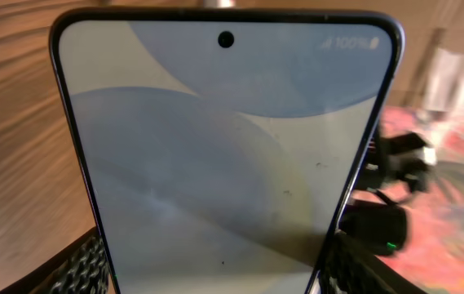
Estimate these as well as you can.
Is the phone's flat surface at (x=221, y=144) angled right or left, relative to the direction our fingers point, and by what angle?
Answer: 0 deg
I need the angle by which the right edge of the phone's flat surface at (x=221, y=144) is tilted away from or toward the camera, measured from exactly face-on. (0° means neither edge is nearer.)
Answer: 3 deg away
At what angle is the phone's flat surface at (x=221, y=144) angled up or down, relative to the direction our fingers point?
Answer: 2 deg down
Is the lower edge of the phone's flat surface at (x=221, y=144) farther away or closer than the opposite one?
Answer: farther away
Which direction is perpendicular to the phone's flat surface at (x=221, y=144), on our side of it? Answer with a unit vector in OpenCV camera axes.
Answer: (0.08, 0.47, -0.88)
